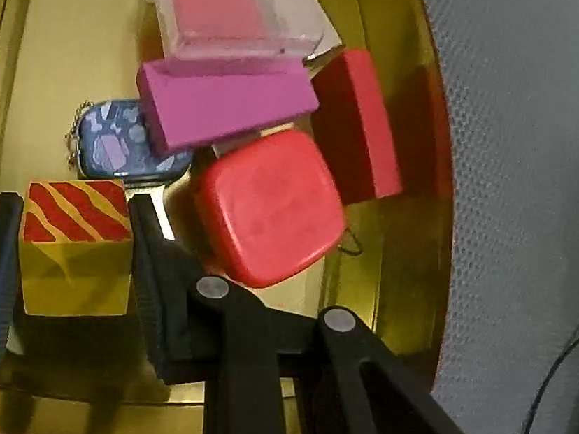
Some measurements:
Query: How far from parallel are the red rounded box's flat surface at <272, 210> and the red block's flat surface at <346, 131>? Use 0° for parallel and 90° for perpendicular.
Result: 75 deg
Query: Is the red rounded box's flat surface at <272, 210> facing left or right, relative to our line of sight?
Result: right
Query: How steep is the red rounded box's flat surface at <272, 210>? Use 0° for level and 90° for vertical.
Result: 3 deg
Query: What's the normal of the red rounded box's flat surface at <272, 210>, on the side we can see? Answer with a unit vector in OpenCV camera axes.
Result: [0.43, -0.13, -0.89]
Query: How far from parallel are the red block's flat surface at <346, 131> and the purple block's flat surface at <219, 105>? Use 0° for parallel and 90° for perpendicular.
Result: 77 deg
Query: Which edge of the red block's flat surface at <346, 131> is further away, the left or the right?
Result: the left edge
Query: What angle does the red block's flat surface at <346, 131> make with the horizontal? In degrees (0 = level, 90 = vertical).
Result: 74 deg
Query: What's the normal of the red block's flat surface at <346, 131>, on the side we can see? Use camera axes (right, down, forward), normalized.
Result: [-0.73, 0.15, -0.66]
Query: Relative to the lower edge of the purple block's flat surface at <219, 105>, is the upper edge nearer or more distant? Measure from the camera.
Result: more distant
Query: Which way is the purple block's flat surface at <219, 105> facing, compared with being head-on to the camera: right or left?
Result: right
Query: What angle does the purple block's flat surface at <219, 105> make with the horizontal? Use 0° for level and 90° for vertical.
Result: 8 deg
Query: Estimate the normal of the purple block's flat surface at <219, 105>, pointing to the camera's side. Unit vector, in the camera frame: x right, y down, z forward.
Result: [0.43, -0.22, -0.87]
